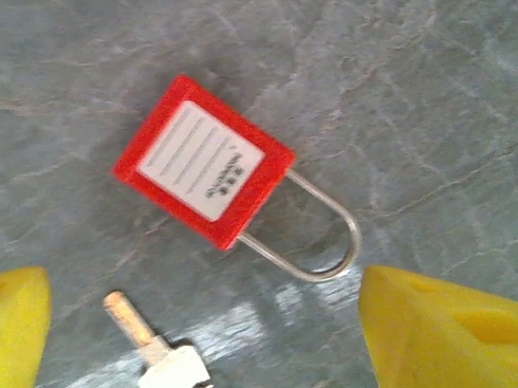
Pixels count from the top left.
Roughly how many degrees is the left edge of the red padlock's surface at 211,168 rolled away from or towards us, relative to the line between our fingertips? 0 degrees
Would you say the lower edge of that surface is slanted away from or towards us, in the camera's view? away from us
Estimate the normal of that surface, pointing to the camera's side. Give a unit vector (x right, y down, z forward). (0.14, 0.22, -0.97)
